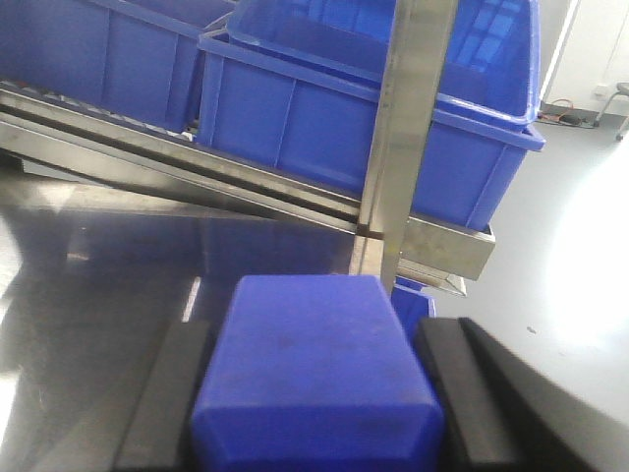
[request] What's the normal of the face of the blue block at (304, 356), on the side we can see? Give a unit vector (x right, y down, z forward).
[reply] (-0.02, -0.94, -0.35)
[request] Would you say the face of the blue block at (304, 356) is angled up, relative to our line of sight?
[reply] yes
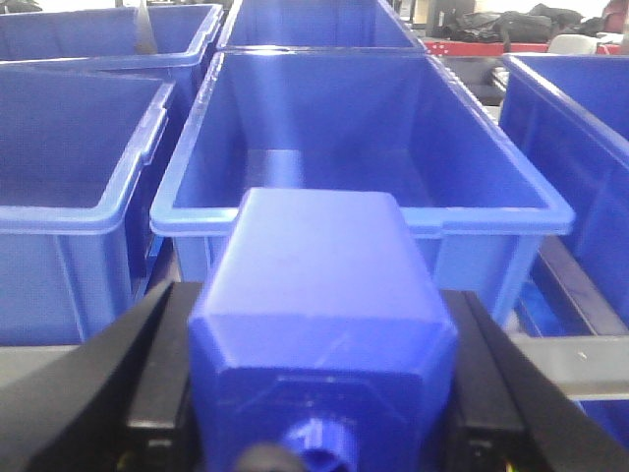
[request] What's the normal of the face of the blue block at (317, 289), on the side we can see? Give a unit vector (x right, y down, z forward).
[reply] (0.04, -0.86, -0.50)
